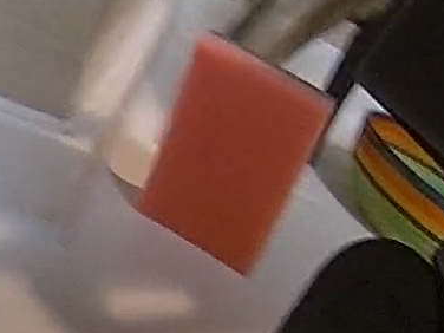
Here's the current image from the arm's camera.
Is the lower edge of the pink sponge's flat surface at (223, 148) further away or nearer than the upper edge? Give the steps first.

Normal (right, down, forward): x=-0.19, y=0.36, z=-0.91
Result: further away

